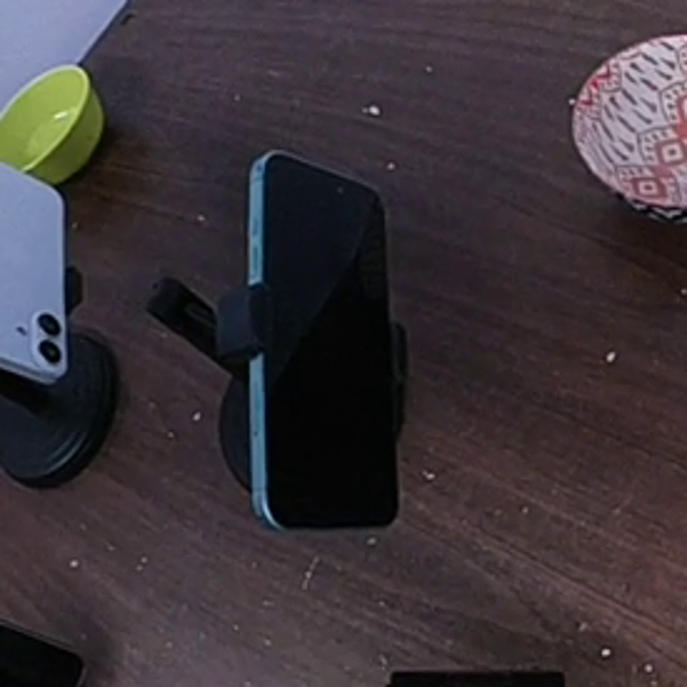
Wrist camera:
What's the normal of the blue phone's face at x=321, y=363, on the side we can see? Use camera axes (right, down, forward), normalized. x=0.69, y=-0.19, z=-0.70
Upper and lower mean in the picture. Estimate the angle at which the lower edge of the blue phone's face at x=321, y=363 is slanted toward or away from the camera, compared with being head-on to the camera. toward the camera by 14°
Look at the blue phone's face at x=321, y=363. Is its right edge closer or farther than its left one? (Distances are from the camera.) farther
